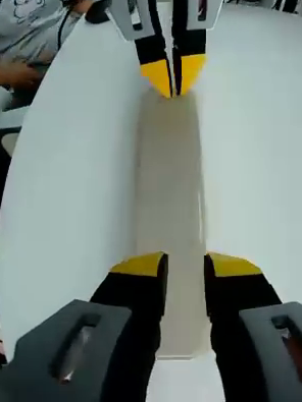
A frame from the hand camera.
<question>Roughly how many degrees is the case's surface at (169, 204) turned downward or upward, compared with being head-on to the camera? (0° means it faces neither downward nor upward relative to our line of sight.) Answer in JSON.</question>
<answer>{"direction": "up", "degrees": 13}</answer>
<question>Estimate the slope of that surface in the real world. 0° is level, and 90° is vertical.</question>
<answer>1 deg</answer>
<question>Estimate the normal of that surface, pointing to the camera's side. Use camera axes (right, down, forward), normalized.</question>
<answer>(-0.15, -0.24, -0.96)</answer>
